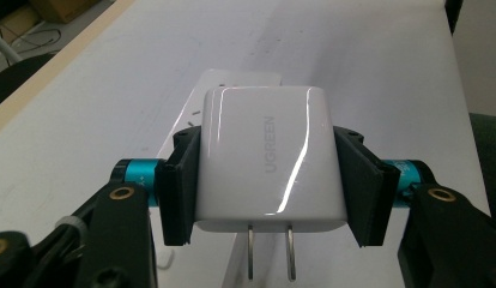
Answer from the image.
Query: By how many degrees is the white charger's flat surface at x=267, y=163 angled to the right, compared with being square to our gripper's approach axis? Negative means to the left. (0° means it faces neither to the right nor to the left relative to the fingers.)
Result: -2
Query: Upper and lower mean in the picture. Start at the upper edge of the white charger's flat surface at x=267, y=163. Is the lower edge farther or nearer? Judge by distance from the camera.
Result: nearer
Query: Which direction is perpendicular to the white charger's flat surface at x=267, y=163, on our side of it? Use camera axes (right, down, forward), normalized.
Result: (0.00, -0.42, -0.91)
